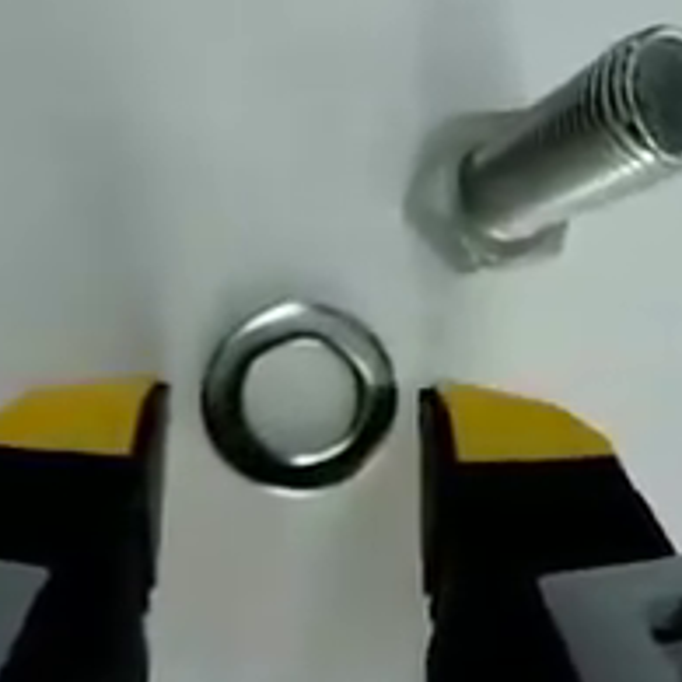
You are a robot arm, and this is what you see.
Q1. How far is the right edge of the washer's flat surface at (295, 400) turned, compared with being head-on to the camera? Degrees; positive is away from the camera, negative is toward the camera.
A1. 9

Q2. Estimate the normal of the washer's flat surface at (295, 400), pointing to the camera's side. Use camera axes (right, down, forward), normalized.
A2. (0.21, 0.01, -0.98)

